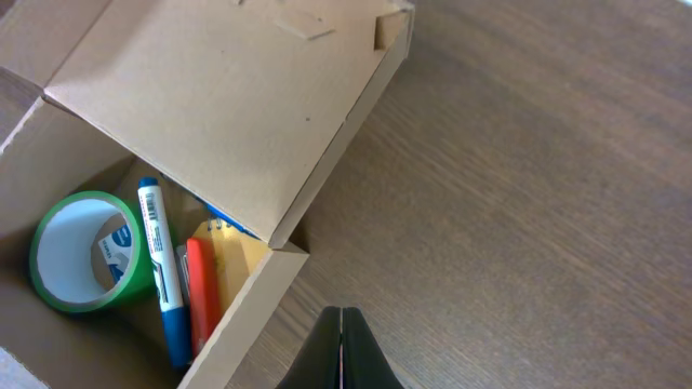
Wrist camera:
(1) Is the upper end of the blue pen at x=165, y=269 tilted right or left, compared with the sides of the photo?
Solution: left
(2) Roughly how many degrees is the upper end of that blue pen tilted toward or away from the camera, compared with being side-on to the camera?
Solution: away by 5°
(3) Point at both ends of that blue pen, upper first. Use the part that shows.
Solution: x=146, y=177 and x=185, y=366
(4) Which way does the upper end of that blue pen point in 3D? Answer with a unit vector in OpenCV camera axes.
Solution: [-0.28, -0.95, 0.15]
